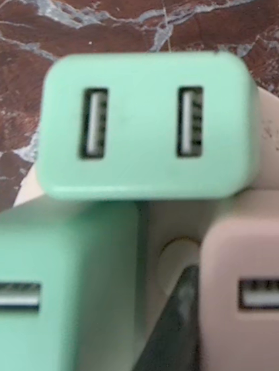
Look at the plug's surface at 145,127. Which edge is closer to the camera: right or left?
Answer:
the right edge
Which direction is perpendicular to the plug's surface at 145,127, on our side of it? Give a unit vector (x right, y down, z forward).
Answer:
x=-0.27, y=0.07, z=-0.96
